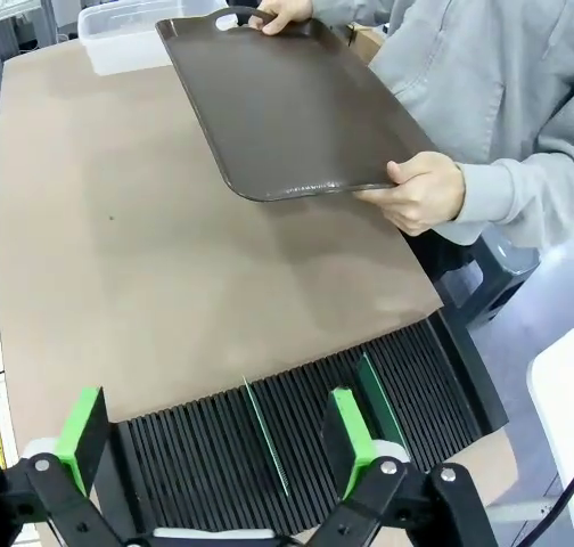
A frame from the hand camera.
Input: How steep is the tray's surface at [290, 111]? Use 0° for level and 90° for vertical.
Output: 3°
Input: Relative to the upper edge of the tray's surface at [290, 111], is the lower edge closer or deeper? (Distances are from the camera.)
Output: closer
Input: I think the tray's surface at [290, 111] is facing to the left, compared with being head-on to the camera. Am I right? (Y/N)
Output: N
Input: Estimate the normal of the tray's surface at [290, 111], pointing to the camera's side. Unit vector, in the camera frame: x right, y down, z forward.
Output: x=0.21, y=-0.53, z=-0.82
